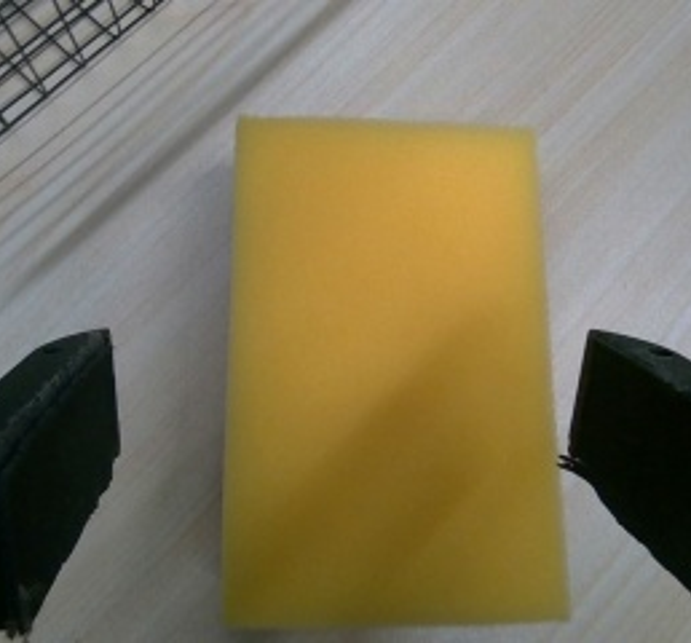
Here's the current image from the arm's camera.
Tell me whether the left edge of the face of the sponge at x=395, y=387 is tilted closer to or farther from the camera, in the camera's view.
closer
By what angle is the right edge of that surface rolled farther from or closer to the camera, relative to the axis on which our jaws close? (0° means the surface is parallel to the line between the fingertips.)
3° farther
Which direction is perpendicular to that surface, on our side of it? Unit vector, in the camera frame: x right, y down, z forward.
(0.14, -0.18, -0.97)
